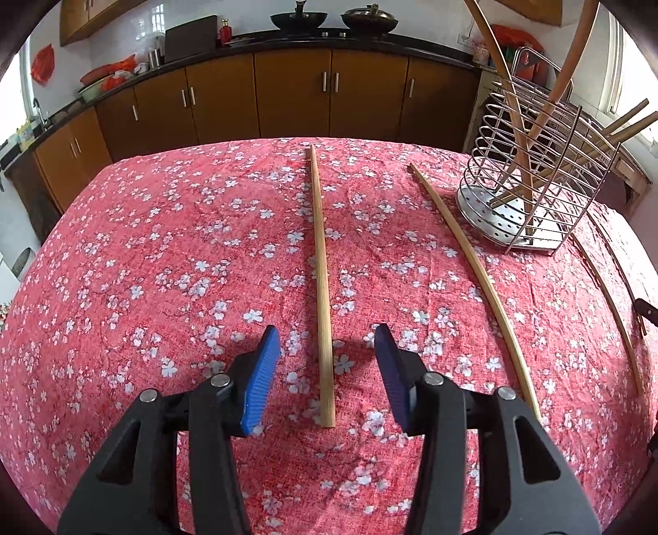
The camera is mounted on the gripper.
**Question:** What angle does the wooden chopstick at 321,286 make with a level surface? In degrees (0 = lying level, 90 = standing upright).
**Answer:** 0 degrees

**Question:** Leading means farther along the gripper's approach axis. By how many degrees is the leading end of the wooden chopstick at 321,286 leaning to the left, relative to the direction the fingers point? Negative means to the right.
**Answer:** 4

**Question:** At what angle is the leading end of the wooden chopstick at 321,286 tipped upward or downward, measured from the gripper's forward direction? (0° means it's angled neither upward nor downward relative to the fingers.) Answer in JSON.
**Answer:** {"direction": "up", "degrees": 36}

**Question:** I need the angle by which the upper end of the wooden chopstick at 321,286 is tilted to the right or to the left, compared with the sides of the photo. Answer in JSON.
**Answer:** {"direction": "left", "degrees": 3}

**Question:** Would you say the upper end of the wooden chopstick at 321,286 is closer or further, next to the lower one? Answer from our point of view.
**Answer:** further

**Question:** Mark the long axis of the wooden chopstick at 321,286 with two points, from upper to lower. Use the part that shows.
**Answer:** 314,144 and 331,427

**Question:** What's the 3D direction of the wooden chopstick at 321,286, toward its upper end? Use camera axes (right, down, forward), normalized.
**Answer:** [-0.06, -0.78, 0.62]

